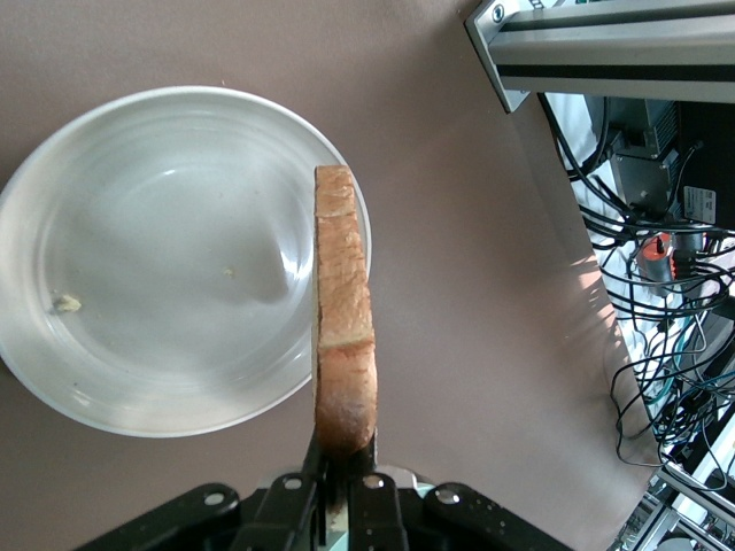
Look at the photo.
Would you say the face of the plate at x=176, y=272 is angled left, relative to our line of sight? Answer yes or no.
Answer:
no
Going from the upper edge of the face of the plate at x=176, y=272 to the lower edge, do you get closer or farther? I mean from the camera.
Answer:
farther
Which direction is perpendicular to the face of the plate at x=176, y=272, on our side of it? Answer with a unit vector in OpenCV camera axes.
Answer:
(0.54, 0.30, -0.78)
